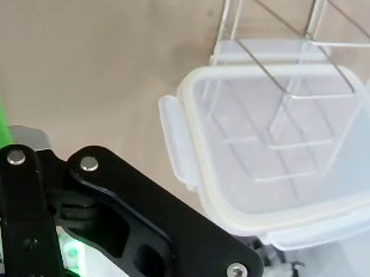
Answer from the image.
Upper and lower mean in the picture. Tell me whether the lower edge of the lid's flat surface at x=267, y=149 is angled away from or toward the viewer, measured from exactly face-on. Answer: Toward.
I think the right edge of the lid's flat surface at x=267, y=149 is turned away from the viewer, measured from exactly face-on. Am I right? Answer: Yes.
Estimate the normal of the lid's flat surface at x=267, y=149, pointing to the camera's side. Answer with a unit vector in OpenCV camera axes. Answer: [0.38, -0.58, -0.72]
